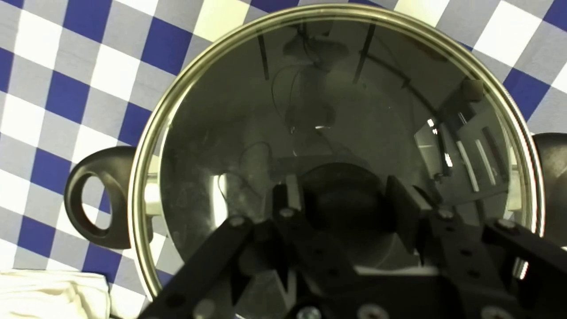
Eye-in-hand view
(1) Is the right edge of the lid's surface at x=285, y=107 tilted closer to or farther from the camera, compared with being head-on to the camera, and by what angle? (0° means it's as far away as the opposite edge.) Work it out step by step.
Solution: Normal (right, down, forward): (0.00, 0.03, -1.00)
Result: 0°
